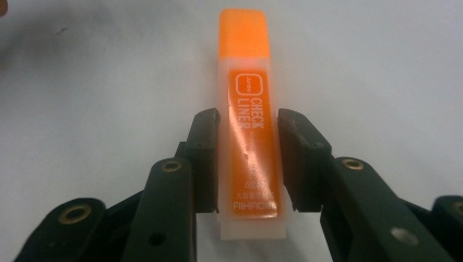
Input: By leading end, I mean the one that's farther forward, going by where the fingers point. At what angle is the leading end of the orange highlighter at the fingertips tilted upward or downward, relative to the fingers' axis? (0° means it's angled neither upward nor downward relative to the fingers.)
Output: 50° upward
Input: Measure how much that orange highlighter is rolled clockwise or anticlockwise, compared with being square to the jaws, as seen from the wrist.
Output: 3° anticlockwise
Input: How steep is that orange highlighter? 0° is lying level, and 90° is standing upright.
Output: 8°
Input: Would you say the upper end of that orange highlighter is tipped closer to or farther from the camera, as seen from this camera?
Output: farther from the camera
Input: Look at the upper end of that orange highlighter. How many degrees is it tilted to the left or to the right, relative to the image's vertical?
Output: 4° to the left
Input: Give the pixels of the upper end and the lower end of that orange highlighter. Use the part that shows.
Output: column 238, row 8 and column 252, row 239
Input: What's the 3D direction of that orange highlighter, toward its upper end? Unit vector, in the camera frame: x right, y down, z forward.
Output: x=-0.03, y=-0.93, z=0.37
